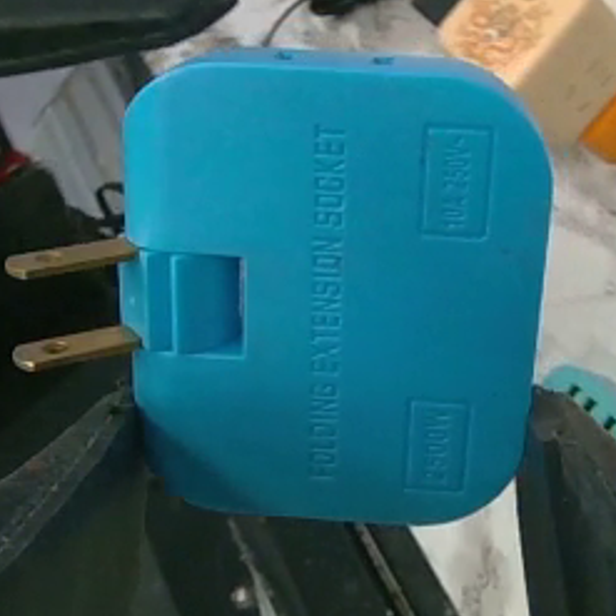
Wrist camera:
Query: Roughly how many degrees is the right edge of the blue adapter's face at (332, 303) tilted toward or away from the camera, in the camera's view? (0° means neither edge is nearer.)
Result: 7 deg toward
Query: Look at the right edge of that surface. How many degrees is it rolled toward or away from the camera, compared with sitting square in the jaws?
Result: 3 deg toward
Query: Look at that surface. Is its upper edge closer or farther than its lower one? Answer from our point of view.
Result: closer
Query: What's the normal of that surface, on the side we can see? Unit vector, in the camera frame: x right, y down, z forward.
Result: x=-0.14, y=0.34, z=-0.93
